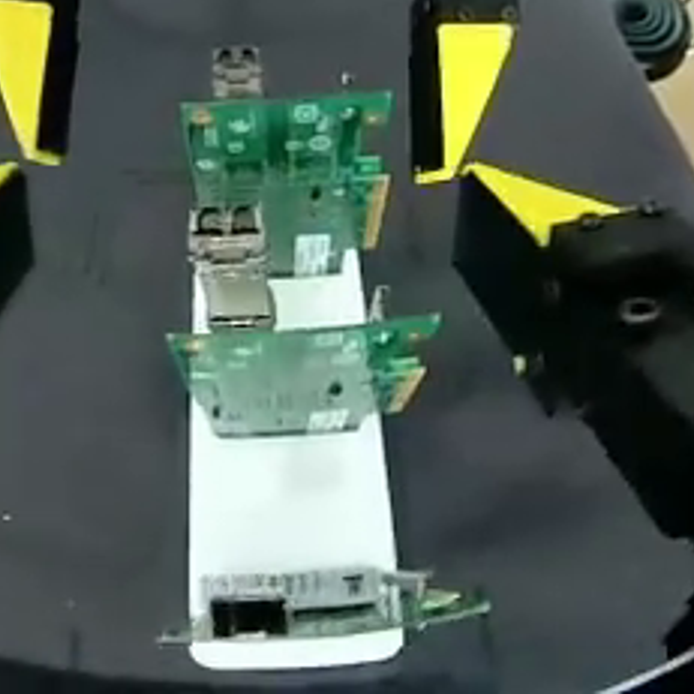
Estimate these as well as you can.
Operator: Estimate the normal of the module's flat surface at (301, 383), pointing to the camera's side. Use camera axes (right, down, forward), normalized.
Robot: [0.12, 0.93, -0.34]
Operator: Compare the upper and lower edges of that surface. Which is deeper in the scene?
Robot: The lower edge
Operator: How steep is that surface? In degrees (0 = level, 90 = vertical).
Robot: 88 degrees
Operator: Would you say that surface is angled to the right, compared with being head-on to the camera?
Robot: Yep
